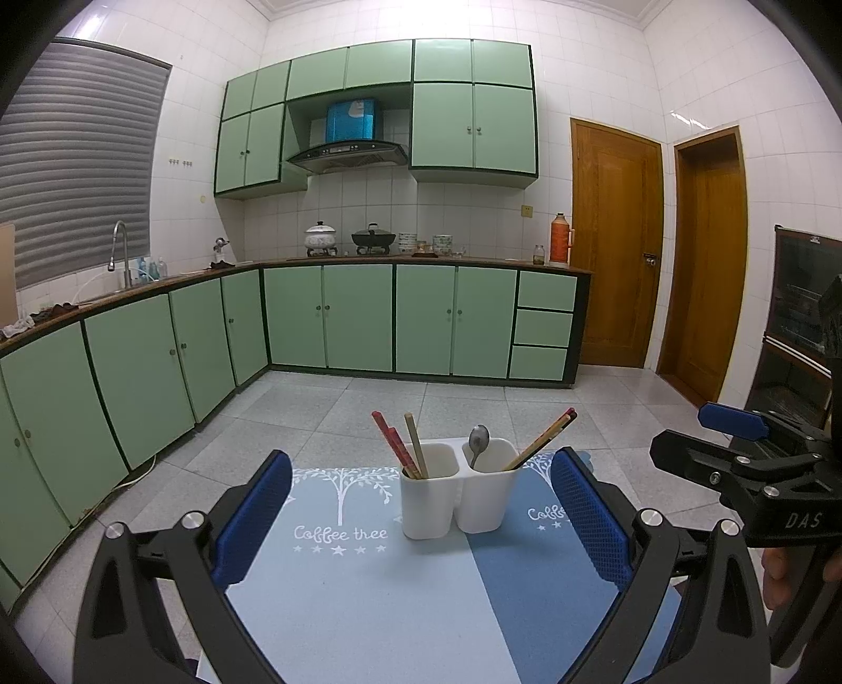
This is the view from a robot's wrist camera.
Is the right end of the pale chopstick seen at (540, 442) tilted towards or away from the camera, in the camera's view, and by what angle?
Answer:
towards the camera by 30 deg
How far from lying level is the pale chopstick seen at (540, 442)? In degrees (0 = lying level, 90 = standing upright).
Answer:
60 deg
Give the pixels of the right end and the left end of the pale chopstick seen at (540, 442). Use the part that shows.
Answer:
(575, 410) and (505, 472)
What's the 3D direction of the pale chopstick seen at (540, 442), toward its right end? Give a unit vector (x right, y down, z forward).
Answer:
[0.46, -0.73, -0.50]
